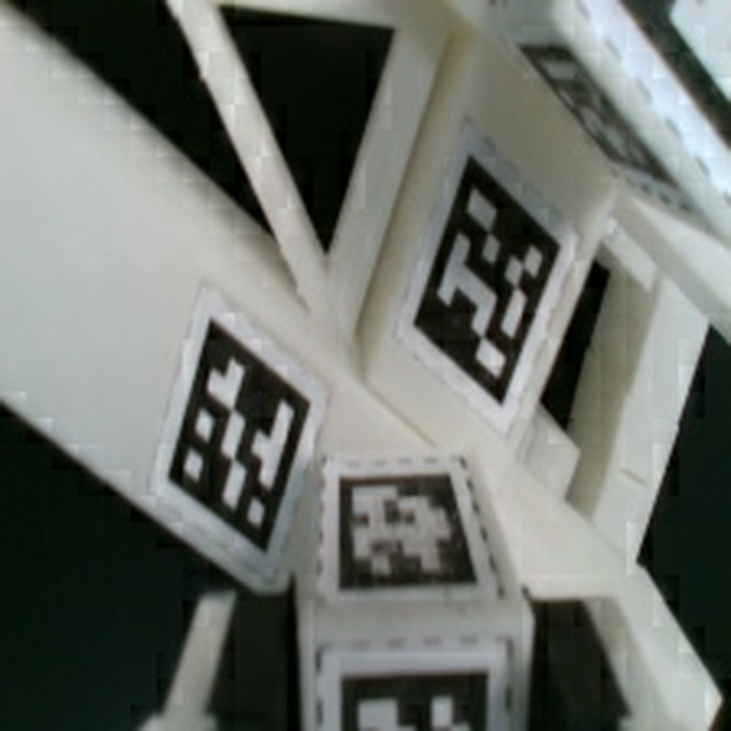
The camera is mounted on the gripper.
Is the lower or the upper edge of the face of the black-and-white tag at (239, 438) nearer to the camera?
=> Upper
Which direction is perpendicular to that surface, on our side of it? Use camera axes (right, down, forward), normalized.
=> x=0.07, y=0.33, z=-0.94
